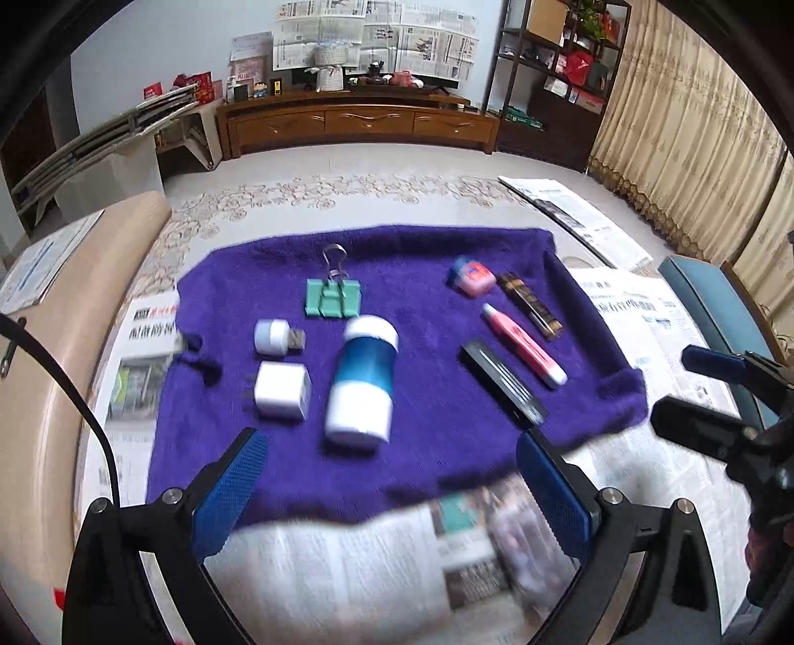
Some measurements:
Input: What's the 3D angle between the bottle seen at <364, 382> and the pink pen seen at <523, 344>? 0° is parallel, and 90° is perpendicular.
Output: 40 degrees
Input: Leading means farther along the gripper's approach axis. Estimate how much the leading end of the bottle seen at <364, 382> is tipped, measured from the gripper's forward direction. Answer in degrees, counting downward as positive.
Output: -40
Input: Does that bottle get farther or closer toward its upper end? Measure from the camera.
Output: farther
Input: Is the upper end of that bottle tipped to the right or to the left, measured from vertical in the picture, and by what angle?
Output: 7 degrees right
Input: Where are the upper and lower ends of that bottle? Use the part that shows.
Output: <372, 315> and <357, 448>
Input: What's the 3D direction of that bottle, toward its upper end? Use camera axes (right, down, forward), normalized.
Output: x=0.05, y=-0.77, z=0.63
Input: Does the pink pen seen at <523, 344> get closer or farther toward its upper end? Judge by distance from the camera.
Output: farther
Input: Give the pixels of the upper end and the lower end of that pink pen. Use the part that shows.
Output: <483, 305> and <562, 385>
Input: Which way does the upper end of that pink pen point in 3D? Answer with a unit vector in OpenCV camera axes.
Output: x=-0.59, y=-0.66, z=0.46
